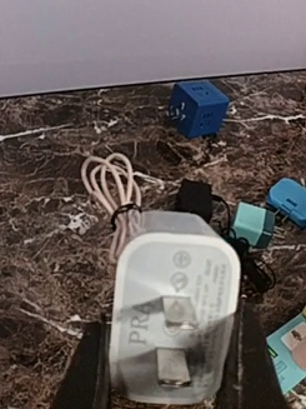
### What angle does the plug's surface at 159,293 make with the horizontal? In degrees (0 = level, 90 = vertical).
47 deg

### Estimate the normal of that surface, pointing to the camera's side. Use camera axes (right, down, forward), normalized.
[-0.03, -0.02, -1.00]

